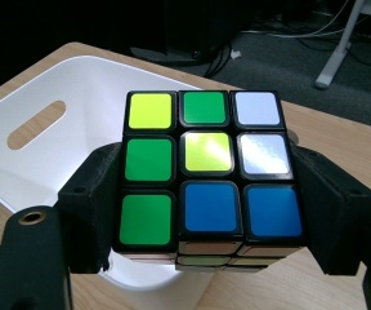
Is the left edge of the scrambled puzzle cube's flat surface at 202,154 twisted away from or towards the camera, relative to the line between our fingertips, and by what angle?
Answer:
Away by 2°
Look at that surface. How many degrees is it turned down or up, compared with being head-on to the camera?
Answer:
Up by 28°
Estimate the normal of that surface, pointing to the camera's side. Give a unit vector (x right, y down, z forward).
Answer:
[-0.01, -0.47, -0.88]
